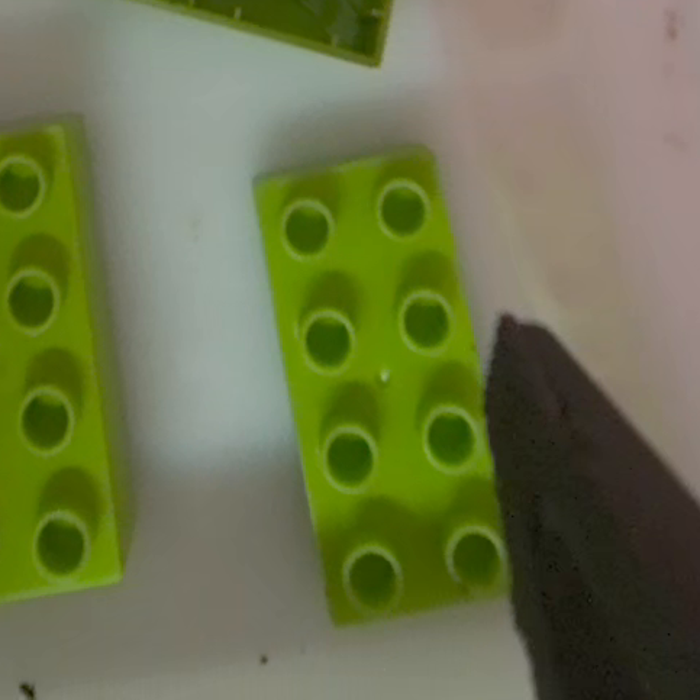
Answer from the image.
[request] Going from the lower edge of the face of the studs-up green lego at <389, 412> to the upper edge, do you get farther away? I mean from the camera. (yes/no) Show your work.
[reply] Normal (right, down, forward): [0.06, 0.23, -0.97]
Result: no
